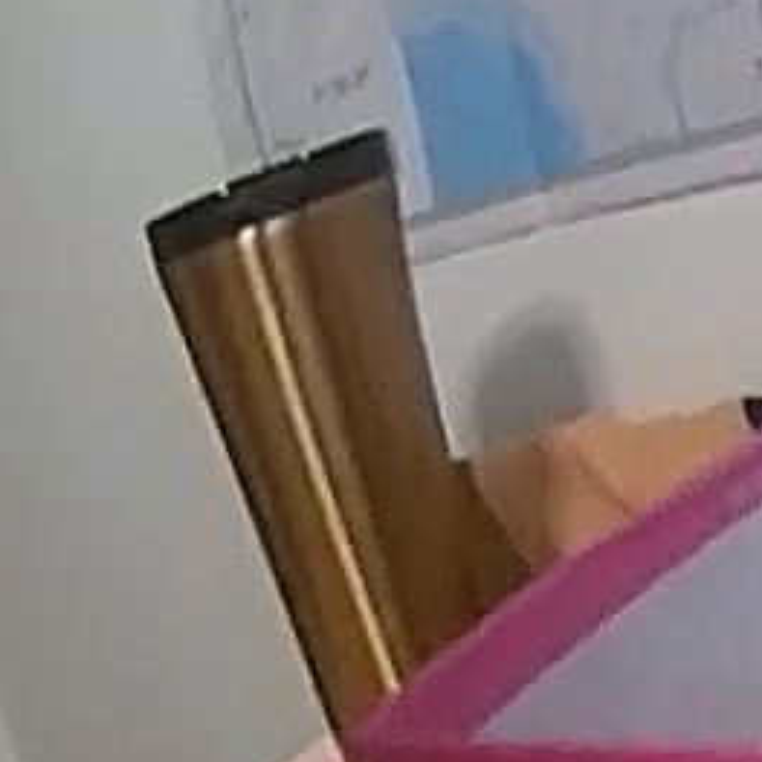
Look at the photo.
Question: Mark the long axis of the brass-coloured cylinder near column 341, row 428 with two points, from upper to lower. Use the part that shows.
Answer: column 258, row 172 and column 440, row 680

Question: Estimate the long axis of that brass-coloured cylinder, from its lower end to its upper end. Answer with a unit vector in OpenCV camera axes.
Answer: x=-0.37, y=-0.91, z=-0.21

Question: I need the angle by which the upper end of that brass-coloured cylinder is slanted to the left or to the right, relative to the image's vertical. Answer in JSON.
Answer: {"direction": "left", "degrees": 20}

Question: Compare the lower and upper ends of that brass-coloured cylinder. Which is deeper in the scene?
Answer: lower

